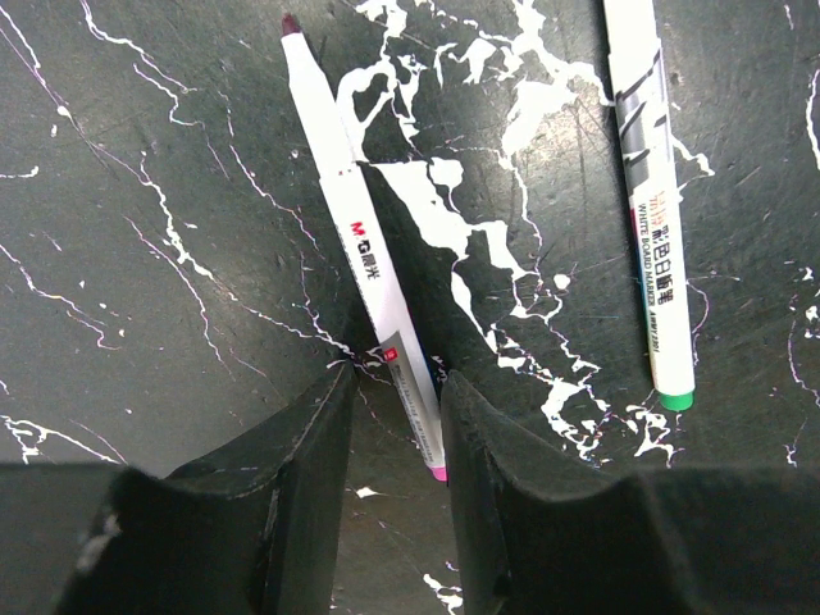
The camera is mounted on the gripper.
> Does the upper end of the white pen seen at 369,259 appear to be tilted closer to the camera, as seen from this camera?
Yes.
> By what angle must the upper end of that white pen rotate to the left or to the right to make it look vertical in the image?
Turn it to the right by 19 degrees.
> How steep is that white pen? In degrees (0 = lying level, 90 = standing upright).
4 degrees.
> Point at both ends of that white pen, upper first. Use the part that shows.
284,16 and 446,479
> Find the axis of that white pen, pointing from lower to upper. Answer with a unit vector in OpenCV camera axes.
x=-0.28, y=-0.87, z=-0.41
